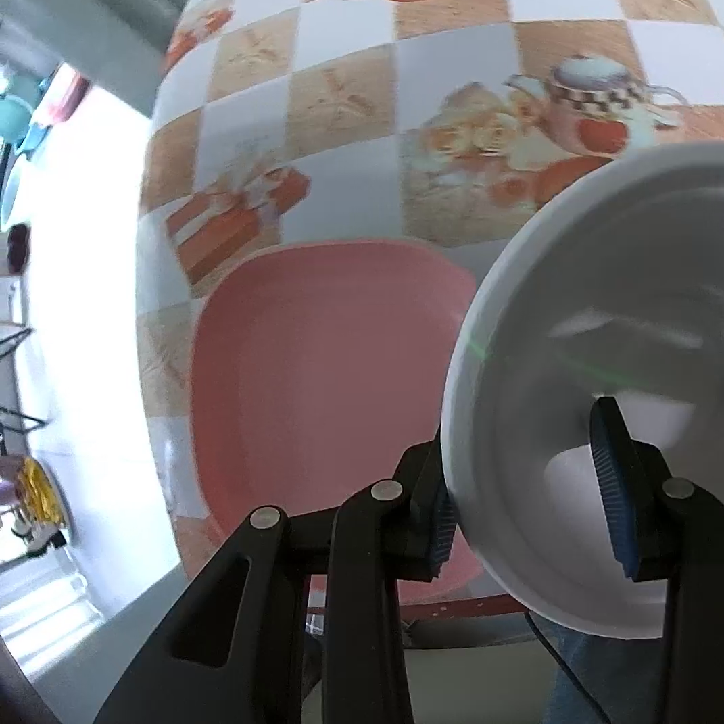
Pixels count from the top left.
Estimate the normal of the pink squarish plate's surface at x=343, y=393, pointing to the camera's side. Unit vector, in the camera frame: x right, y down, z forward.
x=-0.33, y=0.09, z=-0.94
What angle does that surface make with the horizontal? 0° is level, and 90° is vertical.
1 degree
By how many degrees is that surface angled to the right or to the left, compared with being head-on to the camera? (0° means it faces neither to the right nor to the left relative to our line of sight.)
to the left by 22 degrees
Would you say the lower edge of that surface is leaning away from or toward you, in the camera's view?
away from me
